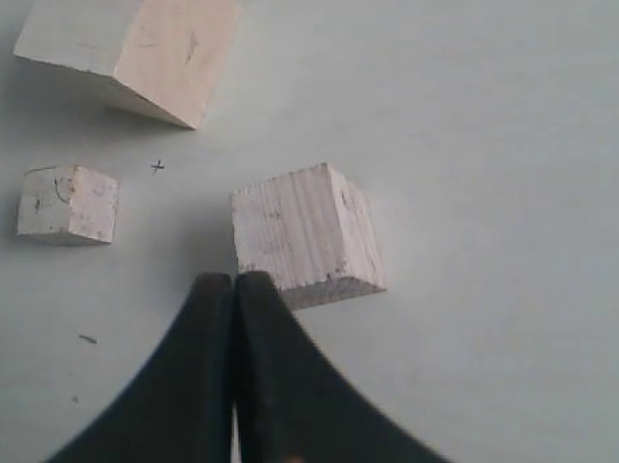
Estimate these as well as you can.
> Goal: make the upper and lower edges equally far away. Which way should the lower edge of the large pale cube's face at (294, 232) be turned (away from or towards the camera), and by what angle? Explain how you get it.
Normal (right, down, forward): [-0.36, -0.22, -0.91]
Result: turn it 14 deg away from the camera
